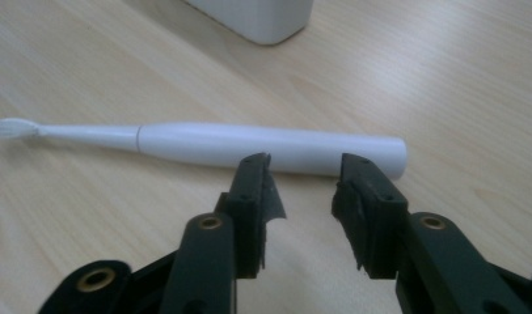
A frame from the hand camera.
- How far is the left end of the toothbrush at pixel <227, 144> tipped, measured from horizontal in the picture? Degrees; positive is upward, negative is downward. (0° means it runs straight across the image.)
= 4
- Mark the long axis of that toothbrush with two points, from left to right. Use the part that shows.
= <0, 130> and <406, 155>
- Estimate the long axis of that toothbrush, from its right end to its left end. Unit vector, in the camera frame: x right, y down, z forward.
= [-1.00, -0.06, 0.02]
